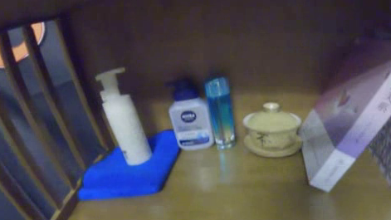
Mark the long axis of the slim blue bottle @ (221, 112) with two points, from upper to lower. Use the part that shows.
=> (213, 76) and (228, 149)
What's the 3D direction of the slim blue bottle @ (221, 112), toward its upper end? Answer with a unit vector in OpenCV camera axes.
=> x=-0.21, y=-0.88, z=-0.43
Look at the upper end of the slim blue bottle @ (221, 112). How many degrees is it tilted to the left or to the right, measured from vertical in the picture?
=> 12° left
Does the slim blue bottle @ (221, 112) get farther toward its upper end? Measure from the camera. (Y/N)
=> N
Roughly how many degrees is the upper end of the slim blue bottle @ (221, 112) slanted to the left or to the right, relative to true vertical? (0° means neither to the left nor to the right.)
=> 1° left
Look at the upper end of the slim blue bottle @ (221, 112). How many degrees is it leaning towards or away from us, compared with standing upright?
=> 5° towards
